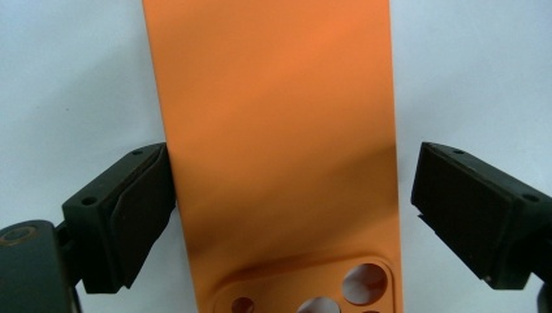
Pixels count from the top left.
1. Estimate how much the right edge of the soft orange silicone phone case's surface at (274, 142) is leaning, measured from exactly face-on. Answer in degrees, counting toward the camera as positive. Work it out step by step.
Normal (right, down, forward): [0.12, 0.16, -0.98]
Result: -6
